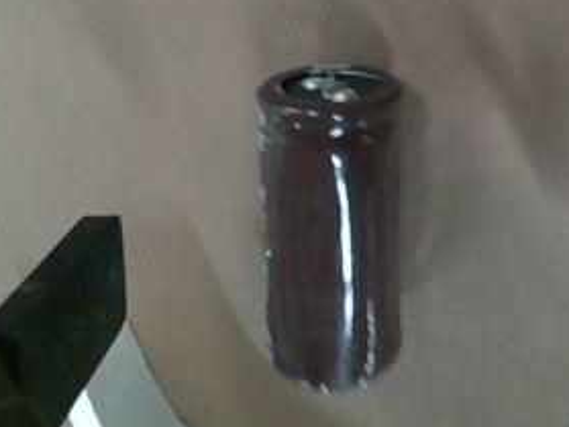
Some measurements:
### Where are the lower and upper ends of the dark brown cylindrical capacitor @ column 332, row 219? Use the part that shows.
column 335, row 389 and column 329, row 66

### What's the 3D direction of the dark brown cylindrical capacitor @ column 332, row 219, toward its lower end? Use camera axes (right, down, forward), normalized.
x=0.04, y=0.92, z=0.39

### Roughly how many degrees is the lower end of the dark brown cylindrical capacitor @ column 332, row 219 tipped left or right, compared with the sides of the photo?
1 degree right

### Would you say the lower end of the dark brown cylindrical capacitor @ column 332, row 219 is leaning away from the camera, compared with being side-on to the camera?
Yes

